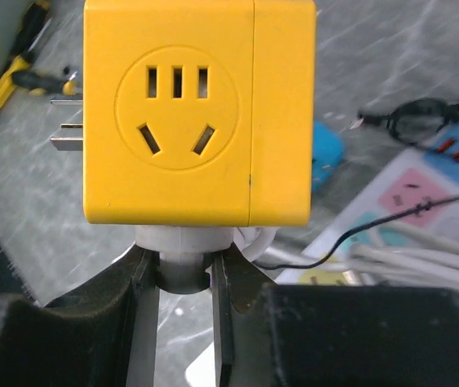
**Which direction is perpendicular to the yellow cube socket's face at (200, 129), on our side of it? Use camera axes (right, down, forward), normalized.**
(0.04, 0.07, -1.00)

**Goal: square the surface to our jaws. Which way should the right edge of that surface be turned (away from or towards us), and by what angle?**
Turn it 1° away from us

